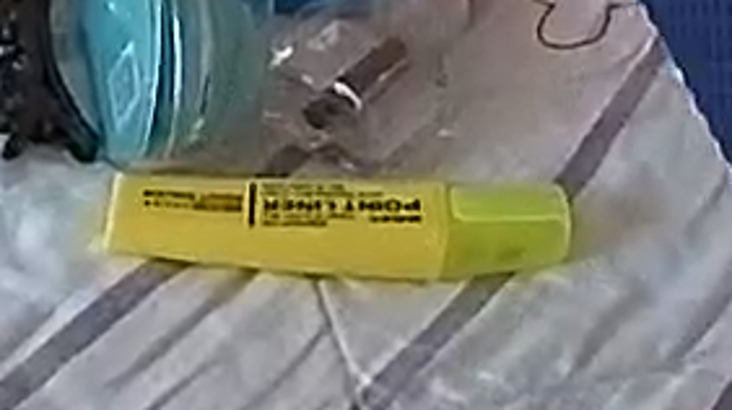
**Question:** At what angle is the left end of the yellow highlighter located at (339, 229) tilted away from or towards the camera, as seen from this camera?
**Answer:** 5 deg towards

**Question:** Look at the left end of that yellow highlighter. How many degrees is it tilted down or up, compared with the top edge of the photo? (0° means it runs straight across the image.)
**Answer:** 3 deg up

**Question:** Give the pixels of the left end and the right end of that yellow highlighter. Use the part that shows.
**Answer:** (106, 210) and (571, 233)

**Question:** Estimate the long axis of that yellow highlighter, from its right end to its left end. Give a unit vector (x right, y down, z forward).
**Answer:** x=-0.99, y=-0.10, z=-0.11

